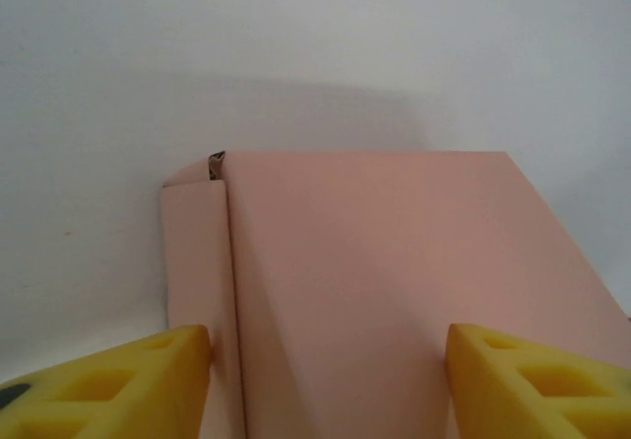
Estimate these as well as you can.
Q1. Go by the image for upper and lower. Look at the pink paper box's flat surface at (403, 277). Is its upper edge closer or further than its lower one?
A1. Further

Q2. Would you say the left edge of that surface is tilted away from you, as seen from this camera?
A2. Nope

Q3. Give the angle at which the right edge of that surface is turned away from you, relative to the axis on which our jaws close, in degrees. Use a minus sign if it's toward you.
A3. 28

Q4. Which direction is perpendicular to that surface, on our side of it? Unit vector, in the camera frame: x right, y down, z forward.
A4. x=0.46, y=-0.45, z=-0.77

